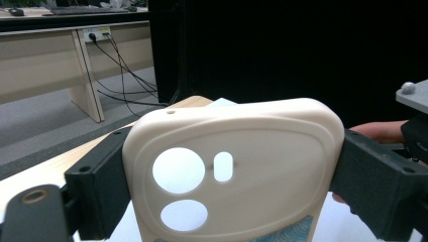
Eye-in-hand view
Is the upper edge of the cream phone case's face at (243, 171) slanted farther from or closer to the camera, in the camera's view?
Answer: closer
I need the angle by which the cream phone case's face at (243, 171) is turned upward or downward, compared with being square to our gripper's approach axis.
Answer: down by 3°
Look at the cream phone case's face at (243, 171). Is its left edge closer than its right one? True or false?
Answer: true
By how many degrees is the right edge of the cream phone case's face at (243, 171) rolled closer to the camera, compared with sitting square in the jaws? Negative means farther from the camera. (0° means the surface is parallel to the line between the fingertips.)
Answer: -4
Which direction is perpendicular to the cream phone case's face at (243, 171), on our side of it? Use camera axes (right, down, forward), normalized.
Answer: x=0.08, y=0.34, z=-0.94
